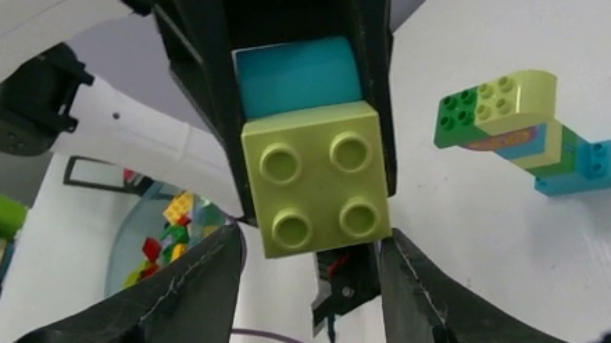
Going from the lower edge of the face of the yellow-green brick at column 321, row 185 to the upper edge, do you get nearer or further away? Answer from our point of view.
nearer

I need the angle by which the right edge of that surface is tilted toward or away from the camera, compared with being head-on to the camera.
0°

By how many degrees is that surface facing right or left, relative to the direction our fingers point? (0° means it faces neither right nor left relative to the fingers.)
right by 1°

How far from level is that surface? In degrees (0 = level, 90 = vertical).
66°

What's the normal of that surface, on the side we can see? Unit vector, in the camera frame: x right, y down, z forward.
[-0.03, 0.21, -0.98]

